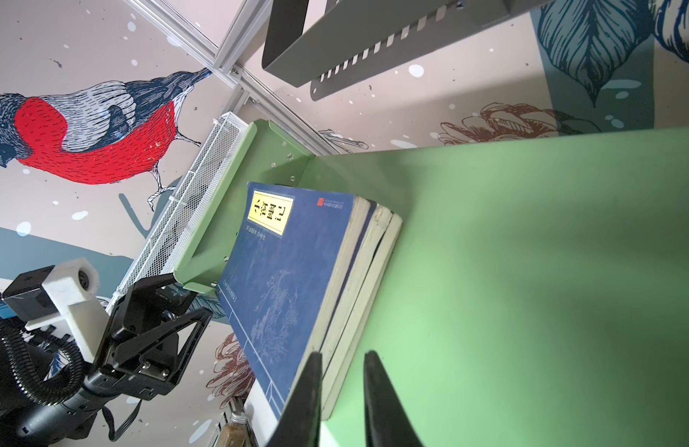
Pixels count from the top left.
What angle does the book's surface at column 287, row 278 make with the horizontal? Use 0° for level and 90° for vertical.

5°

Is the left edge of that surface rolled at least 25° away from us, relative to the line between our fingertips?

yes

